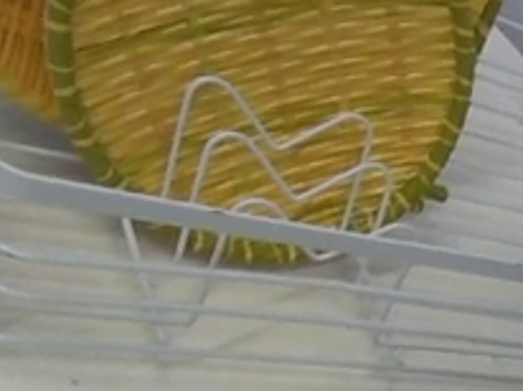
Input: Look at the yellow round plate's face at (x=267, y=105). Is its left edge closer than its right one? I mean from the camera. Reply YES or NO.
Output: YES
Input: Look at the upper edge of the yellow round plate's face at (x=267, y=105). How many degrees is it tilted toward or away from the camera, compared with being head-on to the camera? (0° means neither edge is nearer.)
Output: 4 deg toward
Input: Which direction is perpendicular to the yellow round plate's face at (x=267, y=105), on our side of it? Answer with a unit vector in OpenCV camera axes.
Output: x=0.33, y=0.13, z=-0.94
